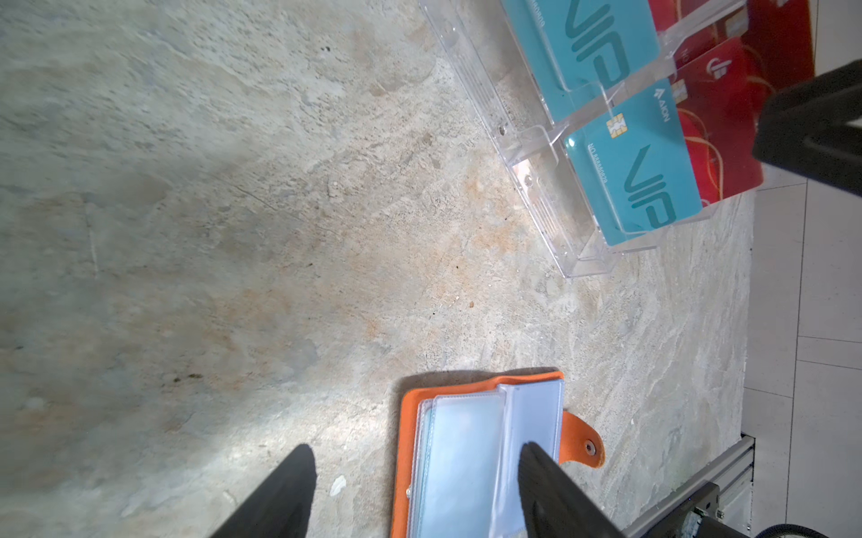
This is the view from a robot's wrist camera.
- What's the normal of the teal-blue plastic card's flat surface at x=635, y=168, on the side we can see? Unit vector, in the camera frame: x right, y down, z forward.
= (-0.24, 0.58, -0.78)
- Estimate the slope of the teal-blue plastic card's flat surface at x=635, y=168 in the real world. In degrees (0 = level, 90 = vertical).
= 59 deg
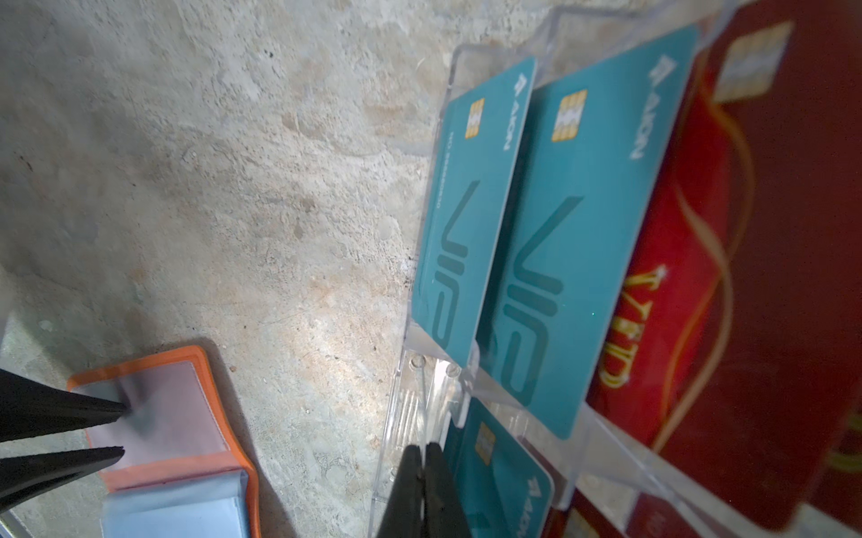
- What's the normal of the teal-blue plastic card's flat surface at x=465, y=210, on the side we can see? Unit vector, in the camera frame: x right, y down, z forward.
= (-0.87, -0.10, -0.48)
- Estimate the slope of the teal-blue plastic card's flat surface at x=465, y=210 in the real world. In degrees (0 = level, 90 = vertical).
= 58 deg
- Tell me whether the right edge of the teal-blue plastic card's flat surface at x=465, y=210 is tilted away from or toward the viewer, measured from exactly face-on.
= Toward
